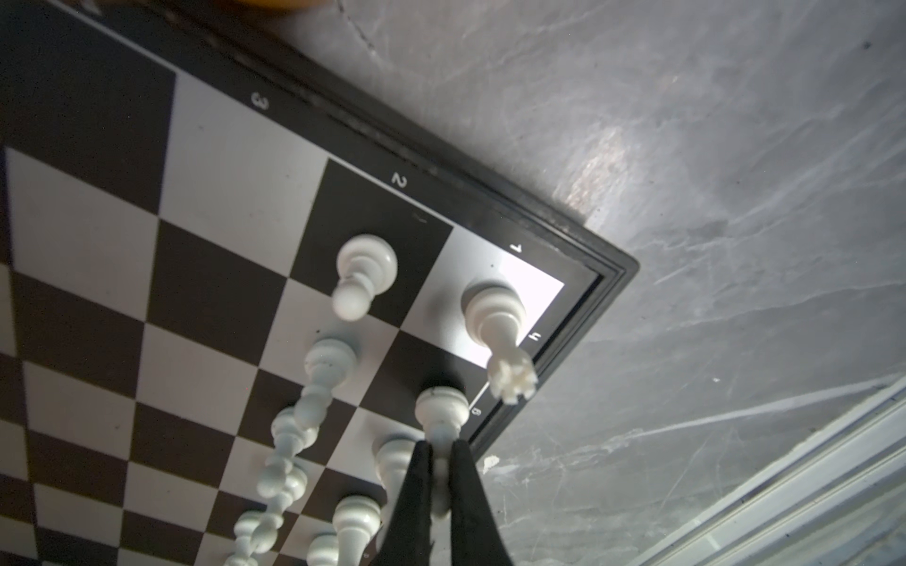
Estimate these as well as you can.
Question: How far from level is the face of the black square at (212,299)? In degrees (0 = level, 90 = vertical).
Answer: 0 deg

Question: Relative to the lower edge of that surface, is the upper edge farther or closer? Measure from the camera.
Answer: closer

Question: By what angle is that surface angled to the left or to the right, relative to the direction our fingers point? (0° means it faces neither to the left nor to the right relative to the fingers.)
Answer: to the left by 2 deg

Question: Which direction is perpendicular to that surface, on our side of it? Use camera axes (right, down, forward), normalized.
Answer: x=0.02, y=0.45, z=-0.89

